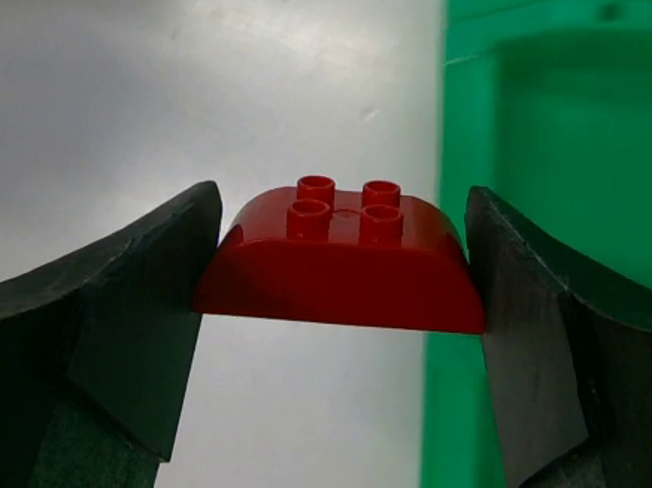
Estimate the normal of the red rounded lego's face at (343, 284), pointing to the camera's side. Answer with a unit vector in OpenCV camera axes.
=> [-0.10, 0.40, -0.91]
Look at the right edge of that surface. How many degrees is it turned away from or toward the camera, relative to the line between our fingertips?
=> toward the camera by 2 degrees
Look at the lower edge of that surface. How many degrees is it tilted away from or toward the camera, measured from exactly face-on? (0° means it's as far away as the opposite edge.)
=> away from the camera by 27 degrees
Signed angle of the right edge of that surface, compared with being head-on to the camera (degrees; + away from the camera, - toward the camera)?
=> -5
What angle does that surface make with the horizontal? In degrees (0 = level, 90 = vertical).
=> 18 degrees
